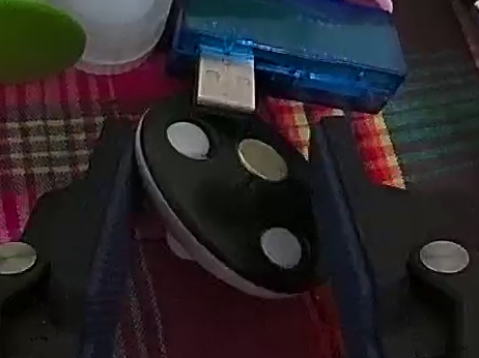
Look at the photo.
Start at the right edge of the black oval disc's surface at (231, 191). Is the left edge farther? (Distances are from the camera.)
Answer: no
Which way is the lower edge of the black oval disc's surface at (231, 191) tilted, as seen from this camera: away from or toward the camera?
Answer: toward the camera
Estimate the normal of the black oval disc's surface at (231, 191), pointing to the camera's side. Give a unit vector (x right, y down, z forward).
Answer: (0.36, -0.42, -0.84)
